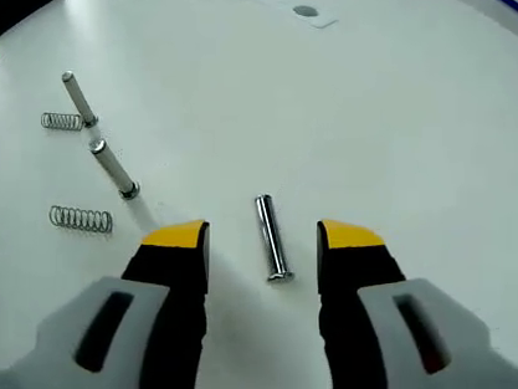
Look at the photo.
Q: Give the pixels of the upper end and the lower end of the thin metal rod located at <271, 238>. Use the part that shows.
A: <261, 195> and <281, 280>
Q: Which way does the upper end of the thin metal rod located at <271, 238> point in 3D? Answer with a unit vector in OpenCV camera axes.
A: x=-0.18, y=-0.87, z=0.47
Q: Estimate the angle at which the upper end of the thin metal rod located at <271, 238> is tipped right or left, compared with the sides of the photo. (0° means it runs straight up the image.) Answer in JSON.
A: {"direction": "left", "degrees": 13}
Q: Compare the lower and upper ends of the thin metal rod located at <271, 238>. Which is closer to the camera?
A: lower
